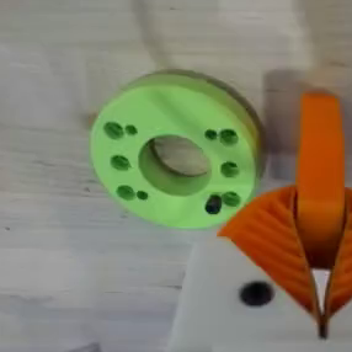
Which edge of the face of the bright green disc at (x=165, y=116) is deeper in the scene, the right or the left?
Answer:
The left edge.
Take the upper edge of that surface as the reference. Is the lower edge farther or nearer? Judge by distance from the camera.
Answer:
Farther.
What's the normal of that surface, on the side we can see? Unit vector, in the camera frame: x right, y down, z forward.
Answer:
(-0.26, 0.53, -0.80)
